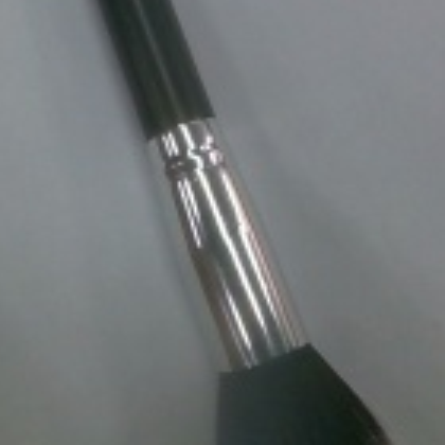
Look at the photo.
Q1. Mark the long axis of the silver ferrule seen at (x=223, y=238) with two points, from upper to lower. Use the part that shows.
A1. (x=180, y=125) and (x=269, y=359)

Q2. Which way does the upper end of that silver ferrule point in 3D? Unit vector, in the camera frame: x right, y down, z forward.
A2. (-0.35, -0.93, 0.02)

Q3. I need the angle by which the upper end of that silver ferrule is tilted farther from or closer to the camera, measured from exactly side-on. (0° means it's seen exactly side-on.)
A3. 0 deg

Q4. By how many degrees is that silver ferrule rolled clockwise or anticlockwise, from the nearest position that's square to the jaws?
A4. 23 deg anticlockwise

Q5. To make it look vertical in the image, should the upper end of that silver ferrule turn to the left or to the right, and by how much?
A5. turn it 21 deg to the right

